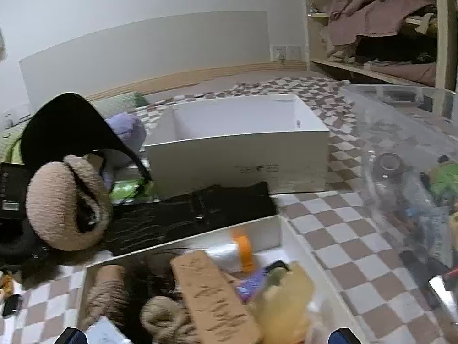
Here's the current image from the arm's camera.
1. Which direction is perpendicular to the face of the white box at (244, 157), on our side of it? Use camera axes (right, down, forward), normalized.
[0.02, 0.44, -0.90]
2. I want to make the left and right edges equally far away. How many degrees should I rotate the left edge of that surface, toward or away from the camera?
Turn it 4° away from the camera.
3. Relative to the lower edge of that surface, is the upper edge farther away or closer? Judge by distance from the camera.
Closer.
